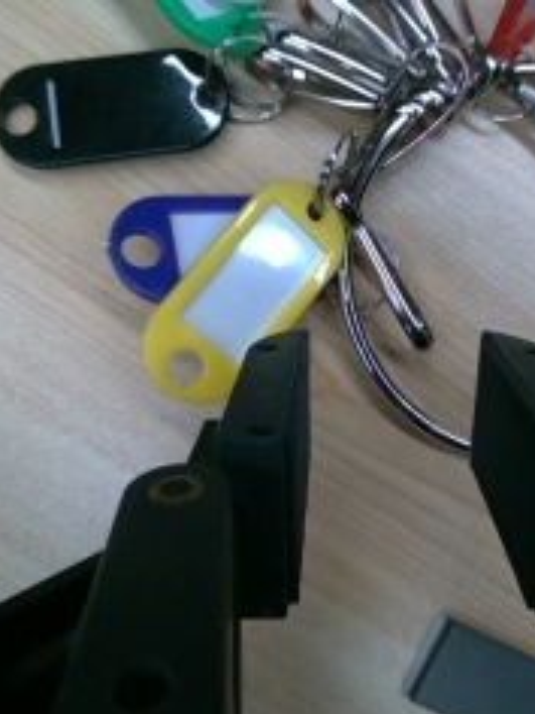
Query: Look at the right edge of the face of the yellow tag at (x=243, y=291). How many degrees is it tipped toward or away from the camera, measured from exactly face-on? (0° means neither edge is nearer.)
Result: 5 deg toward
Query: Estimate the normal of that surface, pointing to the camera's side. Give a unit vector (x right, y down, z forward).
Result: [-0.05, 0.05, -1.00]
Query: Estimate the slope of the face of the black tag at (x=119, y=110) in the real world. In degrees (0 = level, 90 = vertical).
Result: 3 deg
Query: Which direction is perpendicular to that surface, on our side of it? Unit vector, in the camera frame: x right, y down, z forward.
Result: [-0.07, 0.06, -1.00]
